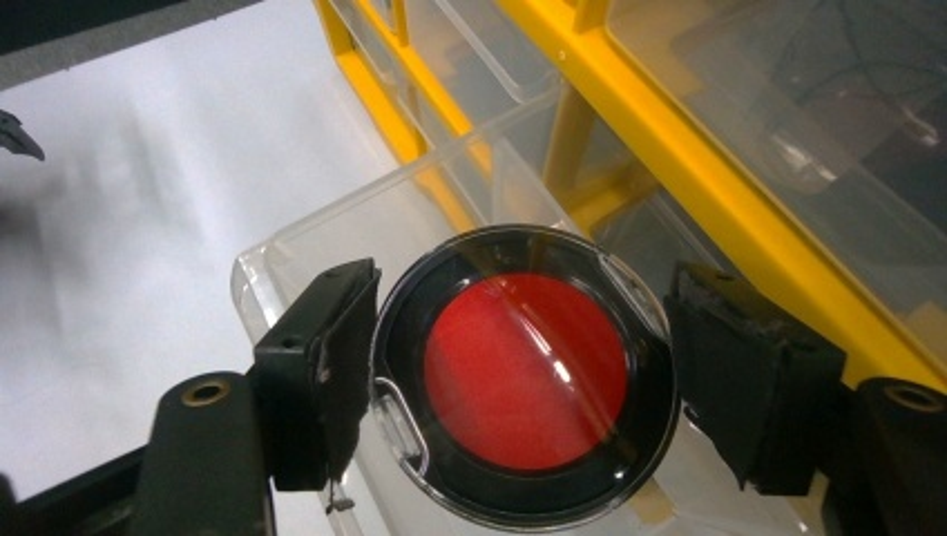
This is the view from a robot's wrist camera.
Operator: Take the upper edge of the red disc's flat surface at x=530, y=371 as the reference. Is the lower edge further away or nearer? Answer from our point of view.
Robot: Nearer
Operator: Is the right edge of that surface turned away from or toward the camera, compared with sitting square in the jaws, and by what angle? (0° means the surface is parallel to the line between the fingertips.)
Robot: Toward the camera by 2°
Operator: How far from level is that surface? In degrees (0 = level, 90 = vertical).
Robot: 5°
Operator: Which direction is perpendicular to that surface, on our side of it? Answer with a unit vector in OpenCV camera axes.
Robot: (-0.02, -0.48, -0.88)
